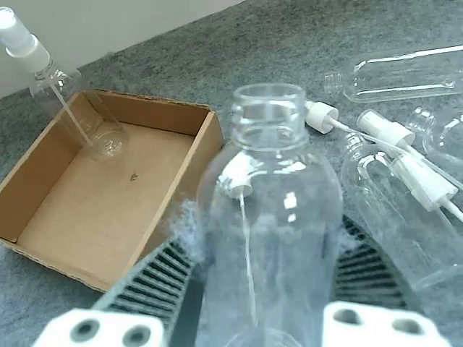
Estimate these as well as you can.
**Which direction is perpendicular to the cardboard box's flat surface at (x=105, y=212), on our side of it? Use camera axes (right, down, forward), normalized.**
(-0.21, -0.53, -0.82)

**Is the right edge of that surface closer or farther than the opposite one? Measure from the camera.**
Closer.

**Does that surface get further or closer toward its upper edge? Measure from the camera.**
Further.

